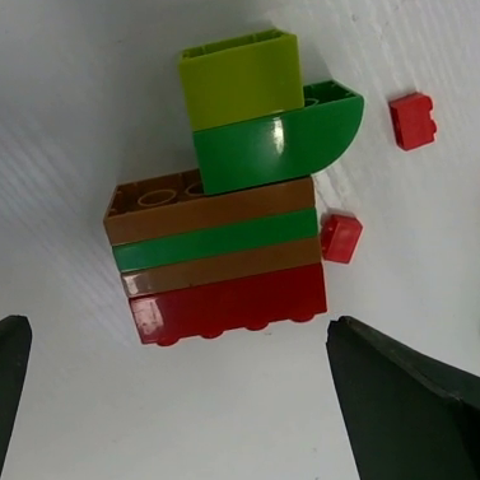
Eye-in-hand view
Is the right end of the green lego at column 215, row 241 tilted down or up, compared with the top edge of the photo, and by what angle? 12° up
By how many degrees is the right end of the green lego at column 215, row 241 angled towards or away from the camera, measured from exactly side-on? 2° towards the camera
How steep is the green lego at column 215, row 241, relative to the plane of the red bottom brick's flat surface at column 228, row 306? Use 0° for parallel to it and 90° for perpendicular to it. 0°
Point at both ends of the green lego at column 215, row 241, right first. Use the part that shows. column 317, row 220 and column 115, row 262
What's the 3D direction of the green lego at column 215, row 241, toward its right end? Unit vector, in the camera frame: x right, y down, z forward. (0.98, -0.20, 0.01)
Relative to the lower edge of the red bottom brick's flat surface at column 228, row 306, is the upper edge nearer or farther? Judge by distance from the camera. nearer
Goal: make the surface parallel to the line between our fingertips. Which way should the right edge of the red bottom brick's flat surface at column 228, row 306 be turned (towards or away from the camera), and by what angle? turn it 1° away from the camera
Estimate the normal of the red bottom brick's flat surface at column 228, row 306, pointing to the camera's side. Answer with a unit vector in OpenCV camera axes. (0.10, 0.42, -0.90)
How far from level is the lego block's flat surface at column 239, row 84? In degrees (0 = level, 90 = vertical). 2°
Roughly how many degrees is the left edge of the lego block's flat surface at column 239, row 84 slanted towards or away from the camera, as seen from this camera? 6° towards the camera
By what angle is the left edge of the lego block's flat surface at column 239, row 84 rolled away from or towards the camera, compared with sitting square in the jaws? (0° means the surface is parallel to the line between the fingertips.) 1° away from the camera
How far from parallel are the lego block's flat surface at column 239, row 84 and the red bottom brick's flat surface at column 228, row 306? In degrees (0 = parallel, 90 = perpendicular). 2°
